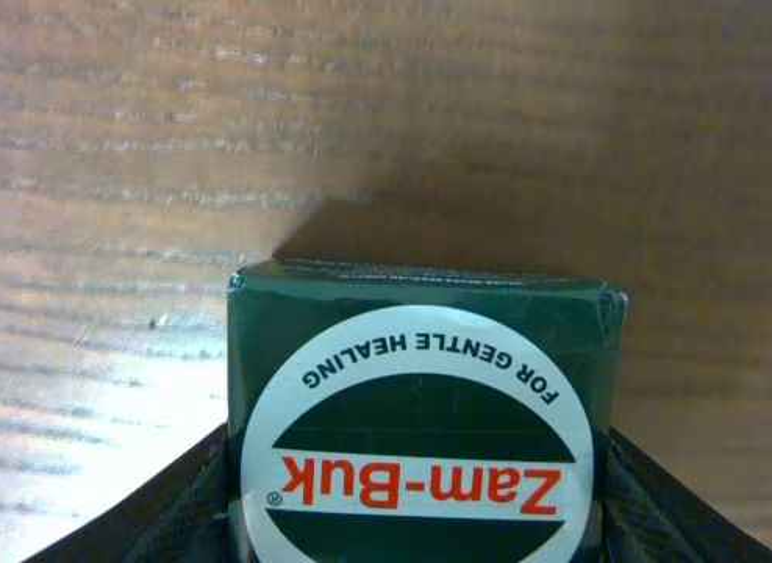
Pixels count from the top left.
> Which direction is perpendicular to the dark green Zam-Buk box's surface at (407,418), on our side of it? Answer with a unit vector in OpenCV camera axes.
[-0.04, 0.06, -1.00]
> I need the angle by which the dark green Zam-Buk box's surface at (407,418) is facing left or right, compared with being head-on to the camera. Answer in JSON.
{"direction": "none", "degrees": 0}
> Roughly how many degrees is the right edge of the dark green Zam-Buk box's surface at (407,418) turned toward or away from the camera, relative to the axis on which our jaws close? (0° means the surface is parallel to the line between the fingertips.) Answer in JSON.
{"direction": "away", "degrees": 2}
